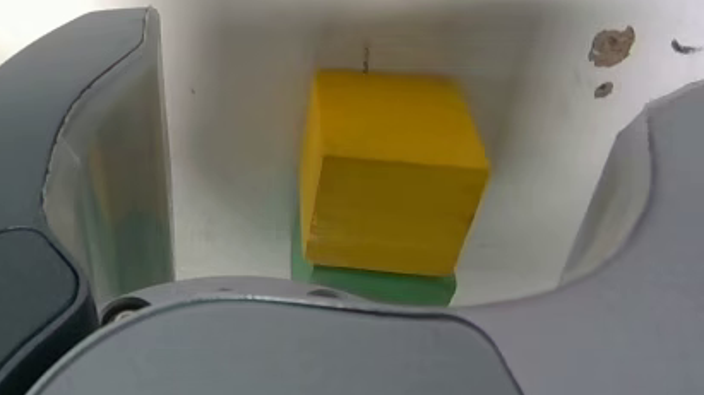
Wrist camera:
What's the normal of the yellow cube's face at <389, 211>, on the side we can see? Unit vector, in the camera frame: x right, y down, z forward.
x=0.06, y=0.67, z=-0.74
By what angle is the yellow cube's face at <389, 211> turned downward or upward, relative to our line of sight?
43° downward
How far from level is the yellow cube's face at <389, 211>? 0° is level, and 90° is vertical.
3°
